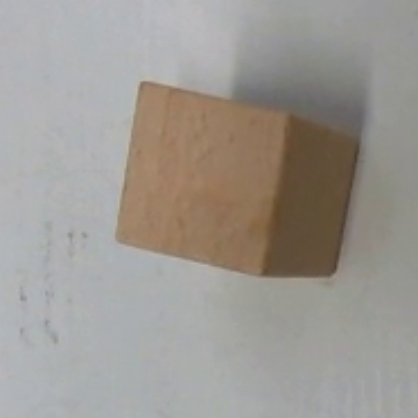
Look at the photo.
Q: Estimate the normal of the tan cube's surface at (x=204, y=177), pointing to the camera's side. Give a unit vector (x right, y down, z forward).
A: [-0.51, -0.05, -0.86]
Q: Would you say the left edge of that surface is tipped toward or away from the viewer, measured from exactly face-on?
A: Away.
